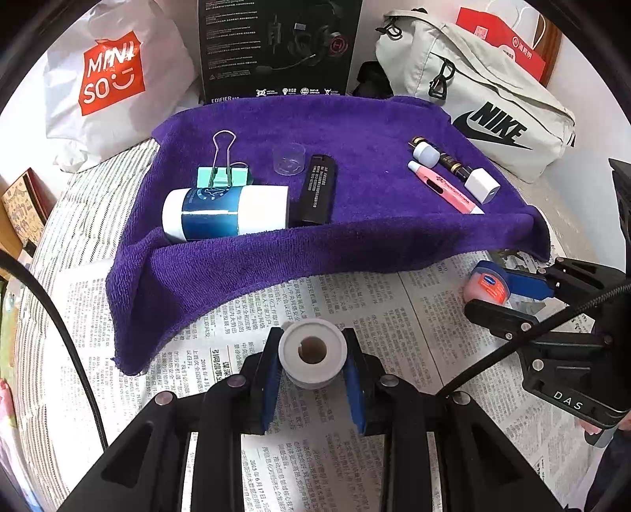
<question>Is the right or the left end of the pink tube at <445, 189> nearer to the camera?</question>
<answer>The right end</answer>
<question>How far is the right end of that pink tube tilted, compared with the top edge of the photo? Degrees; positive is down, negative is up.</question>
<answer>38</answer>
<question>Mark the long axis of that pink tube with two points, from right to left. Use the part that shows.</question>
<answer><479, 218> and <408, 163></answer>
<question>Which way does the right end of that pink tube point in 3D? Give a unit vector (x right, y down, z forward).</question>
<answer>(0.67, 0.64, -0.37)</answer>
